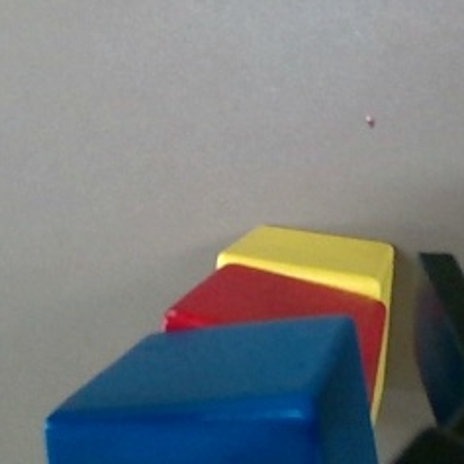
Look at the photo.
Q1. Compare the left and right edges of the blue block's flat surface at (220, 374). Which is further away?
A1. left

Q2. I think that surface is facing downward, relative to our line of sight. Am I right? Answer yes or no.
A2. no

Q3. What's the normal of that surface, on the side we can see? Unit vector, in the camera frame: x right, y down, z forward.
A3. (-0.12, -0.98, -0.18)

